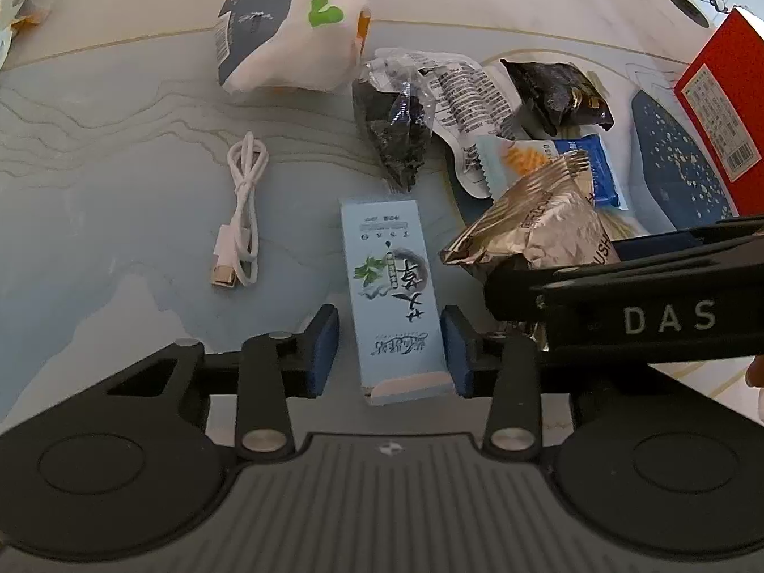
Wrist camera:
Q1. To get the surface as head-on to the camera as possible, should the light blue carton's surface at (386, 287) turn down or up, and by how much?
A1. Turn it 20° down.

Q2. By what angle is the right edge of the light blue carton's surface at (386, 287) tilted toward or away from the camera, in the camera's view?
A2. 8° away from the camera.

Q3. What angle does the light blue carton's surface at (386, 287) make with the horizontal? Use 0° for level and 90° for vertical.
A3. 2°.

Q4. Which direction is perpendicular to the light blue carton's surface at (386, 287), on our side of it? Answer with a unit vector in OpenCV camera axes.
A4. (0.13, -0.33, -0.93)

